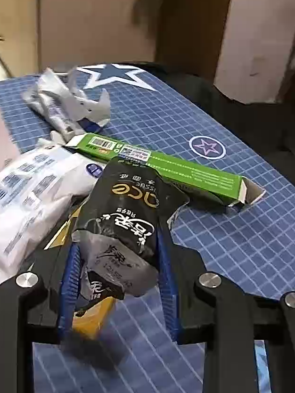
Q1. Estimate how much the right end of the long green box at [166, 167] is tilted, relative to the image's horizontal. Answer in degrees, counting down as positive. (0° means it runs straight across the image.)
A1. 19

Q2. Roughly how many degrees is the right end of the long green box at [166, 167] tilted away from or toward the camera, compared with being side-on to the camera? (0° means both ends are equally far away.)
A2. toward the camera by 7°

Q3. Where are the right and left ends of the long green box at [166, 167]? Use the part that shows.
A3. [262, 199] and [70, 134]

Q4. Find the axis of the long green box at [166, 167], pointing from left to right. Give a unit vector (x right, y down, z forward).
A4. [0.93, 0.34, -0.13]

